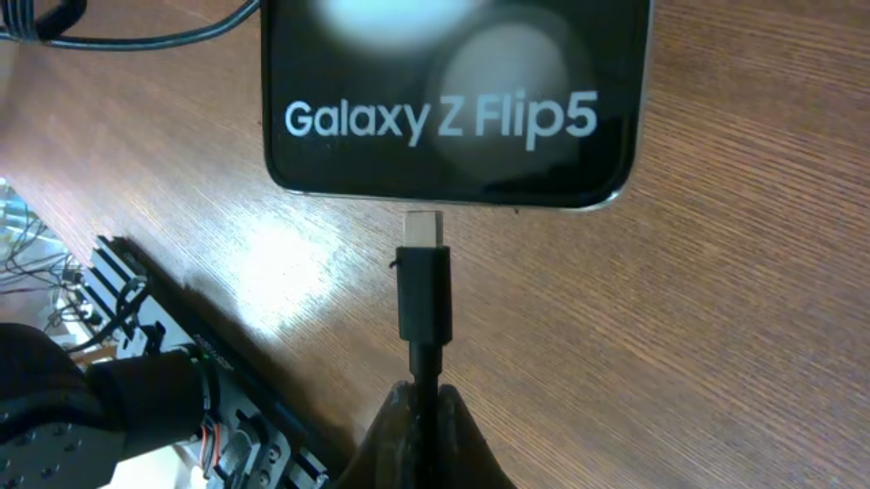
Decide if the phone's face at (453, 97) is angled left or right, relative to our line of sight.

Left

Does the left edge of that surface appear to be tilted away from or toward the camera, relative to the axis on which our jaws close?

Away from the camera

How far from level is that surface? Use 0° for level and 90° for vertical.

15 degrees

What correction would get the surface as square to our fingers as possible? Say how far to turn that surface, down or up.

Turn it down by 17 degrees

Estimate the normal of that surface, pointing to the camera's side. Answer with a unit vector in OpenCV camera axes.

(-0.29, 0.12, -0.95)

